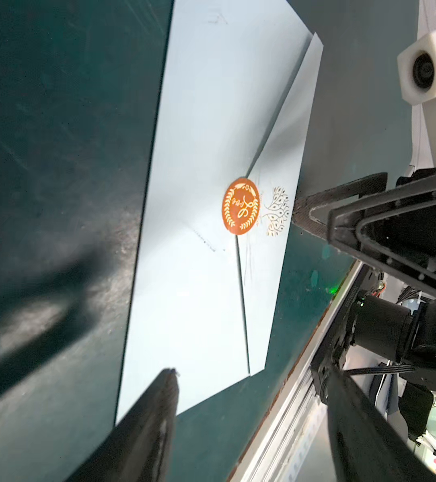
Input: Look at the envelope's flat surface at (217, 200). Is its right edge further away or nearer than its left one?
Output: Further away
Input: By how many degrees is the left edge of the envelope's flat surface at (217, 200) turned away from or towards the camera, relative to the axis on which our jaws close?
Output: Towards by 50 deg
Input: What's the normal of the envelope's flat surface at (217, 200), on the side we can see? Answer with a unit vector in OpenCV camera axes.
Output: x=0.67, y=0.22, z=-0.70
